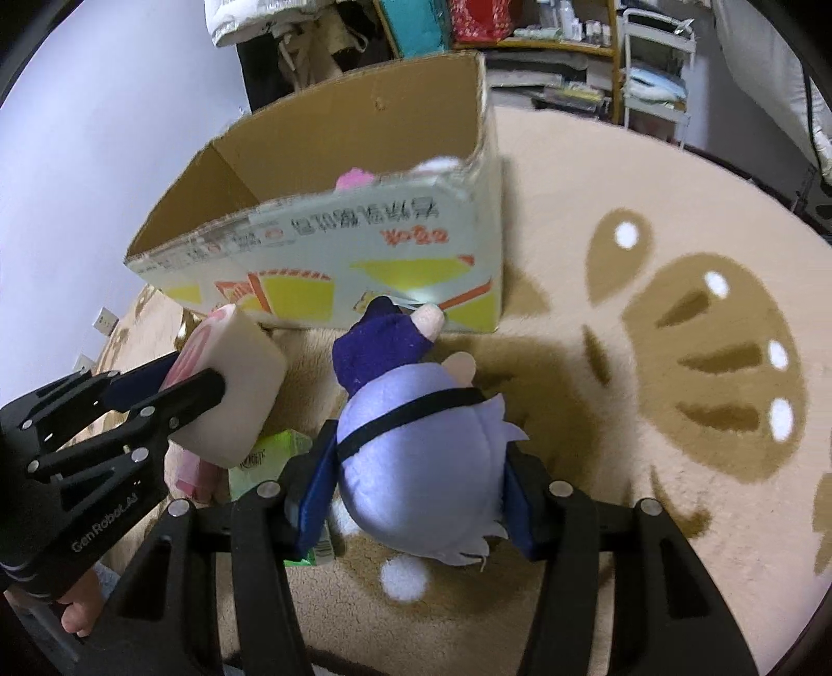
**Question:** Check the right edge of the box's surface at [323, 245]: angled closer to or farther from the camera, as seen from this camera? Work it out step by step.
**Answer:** Normal (right, down, forward): x=-0.14, y=0.91, z=-0.38
Result: Closer.

